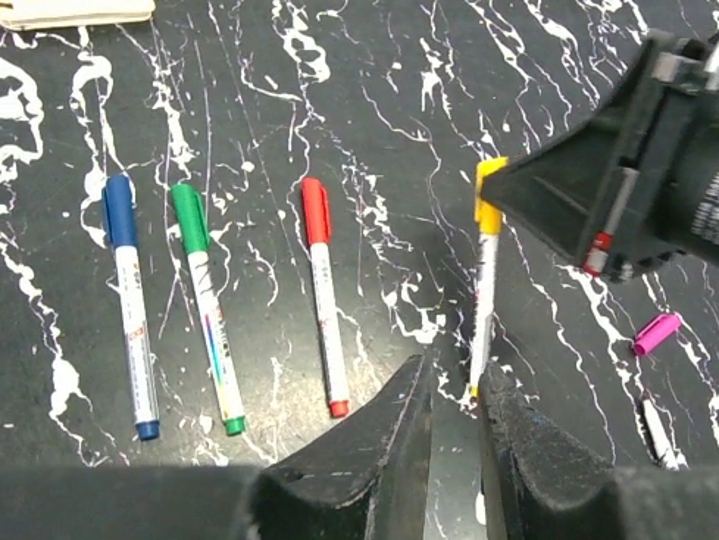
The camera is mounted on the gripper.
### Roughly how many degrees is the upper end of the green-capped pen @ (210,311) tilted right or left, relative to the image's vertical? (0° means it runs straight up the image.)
12 deg left

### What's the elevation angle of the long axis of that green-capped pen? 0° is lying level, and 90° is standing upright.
0 deg

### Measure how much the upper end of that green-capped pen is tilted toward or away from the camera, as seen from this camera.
18 deg away from the camera

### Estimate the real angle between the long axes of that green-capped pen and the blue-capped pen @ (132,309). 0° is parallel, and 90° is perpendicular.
3 deg

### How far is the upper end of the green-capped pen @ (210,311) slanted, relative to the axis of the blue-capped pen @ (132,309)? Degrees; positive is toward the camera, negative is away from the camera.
-1

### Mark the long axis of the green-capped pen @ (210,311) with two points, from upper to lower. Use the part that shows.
(183,183) and (237,434)

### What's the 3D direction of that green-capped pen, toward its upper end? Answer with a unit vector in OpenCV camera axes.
x=-0.25, y=-0.92, z=0.31

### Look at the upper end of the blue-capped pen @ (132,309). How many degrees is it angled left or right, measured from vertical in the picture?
8 deg left

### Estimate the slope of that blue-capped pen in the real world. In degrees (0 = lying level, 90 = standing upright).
1 deg

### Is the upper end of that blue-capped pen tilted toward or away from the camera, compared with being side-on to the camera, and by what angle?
18 deg away from the camera

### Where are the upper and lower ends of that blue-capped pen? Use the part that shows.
(115,175) and (150,439)

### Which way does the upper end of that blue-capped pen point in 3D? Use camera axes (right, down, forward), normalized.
x=-0.21, y=-0.93, z=0.30

